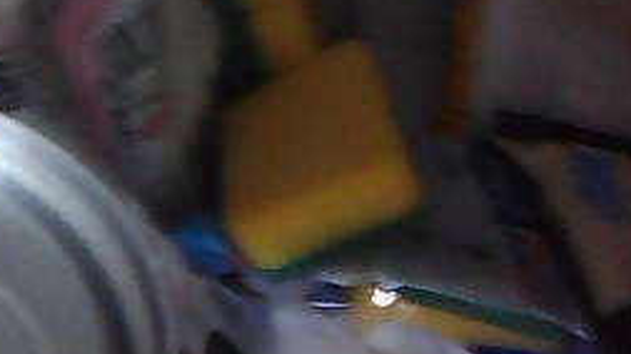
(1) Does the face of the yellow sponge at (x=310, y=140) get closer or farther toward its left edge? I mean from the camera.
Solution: Farther.
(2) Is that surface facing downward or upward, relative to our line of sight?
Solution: Upward.
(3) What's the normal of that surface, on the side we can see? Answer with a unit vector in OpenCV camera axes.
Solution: [-0.32, -0.71, -0.63]
